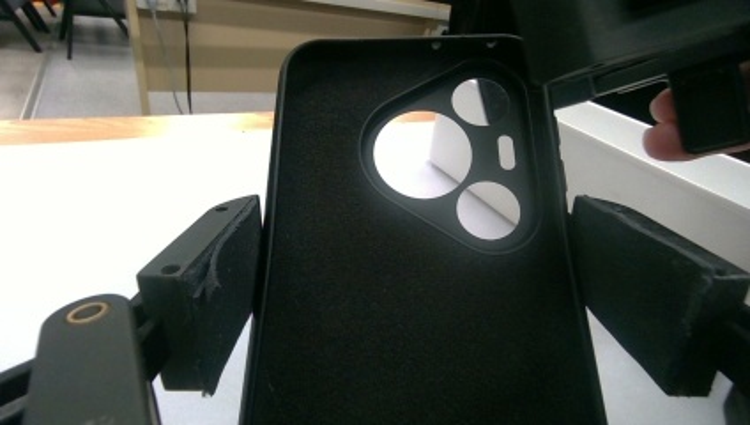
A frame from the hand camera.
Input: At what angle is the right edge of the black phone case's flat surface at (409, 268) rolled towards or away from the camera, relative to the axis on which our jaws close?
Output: 0 degrees
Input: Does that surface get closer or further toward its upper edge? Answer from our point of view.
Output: further
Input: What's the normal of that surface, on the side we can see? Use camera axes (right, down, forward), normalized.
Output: x=0.01, y=-0.35, z=-0.94
